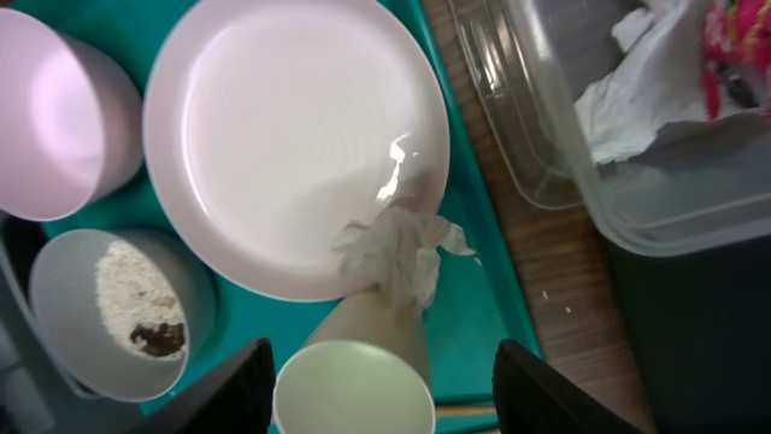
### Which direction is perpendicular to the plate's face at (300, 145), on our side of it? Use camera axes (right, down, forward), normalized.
(-0.19, 0.24, -0.95)

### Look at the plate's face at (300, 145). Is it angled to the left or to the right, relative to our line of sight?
to the left

